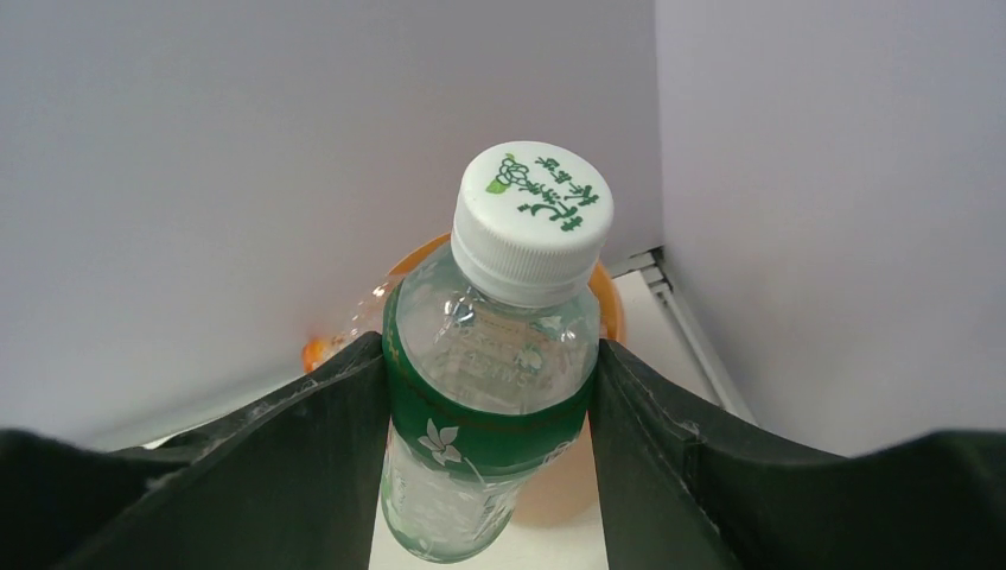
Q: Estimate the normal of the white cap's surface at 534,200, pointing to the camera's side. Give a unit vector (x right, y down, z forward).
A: [0.09, -0.57, -0.82]
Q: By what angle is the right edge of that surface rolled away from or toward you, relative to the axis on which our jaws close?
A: away by 4°
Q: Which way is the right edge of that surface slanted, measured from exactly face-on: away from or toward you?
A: away
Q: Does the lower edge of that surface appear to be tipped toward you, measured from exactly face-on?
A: yes
